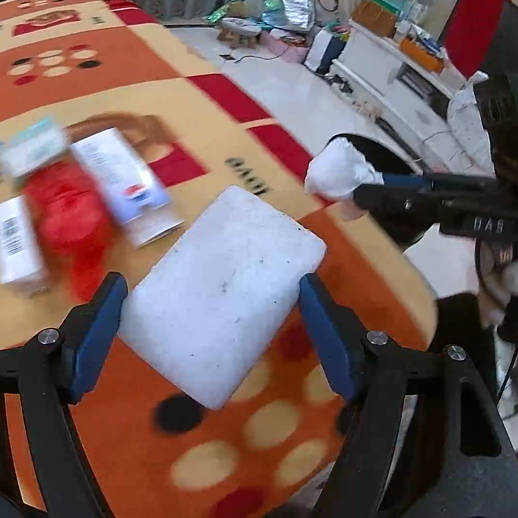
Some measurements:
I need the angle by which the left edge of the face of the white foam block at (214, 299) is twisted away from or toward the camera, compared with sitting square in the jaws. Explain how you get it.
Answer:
Normal (right, down, forward): (0.17, -0.33, -0.93)
Line between the fingertips: (0.99, -0.01, 0.17)
Result: toward by 1 degree
